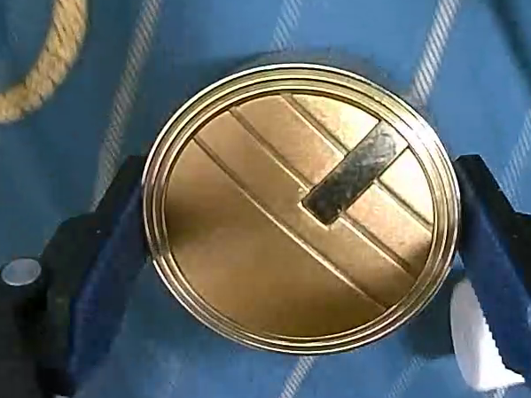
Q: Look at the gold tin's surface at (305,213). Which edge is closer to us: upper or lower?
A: The upper edge.
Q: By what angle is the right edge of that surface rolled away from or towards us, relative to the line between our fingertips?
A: 0°.
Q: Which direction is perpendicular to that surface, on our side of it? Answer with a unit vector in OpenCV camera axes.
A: x=-0.04, y=0.36, z=-0.93
